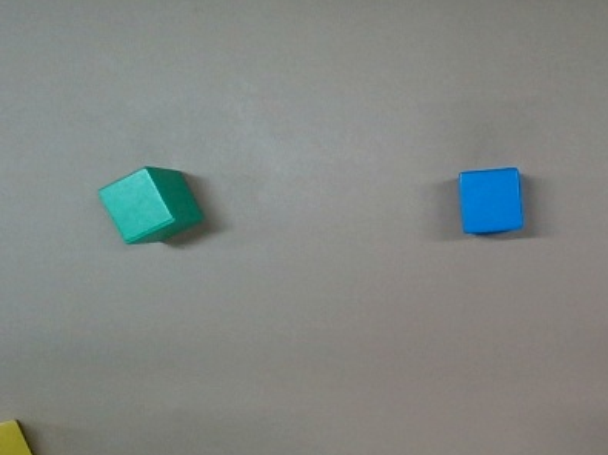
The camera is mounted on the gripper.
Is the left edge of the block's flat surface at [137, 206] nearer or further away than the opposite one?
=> further away
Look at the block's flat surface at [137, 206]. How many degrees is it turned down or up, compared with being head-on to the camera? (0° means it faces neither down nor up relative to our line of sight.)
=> 2 degrees down
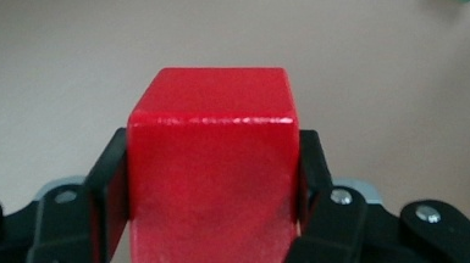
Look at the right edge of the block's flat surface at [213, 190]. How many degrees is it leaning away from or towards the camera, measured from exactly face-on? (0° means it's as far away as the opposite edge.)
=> 2 degrees towards
